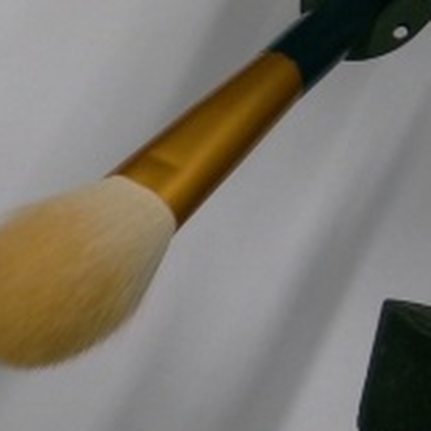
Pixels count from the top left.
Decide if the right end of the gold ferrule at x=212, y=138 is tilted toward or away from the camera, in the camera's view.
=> away from the camera
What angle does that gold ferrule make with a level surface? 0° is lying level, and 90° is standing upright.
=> 6 deg
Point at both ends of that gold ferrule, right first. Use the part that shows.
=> x=292, y=62 and x=141, y=205
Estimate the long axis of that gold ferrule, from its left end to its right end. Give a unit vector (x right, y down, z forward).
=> [0.59, -0.61, 0.54]
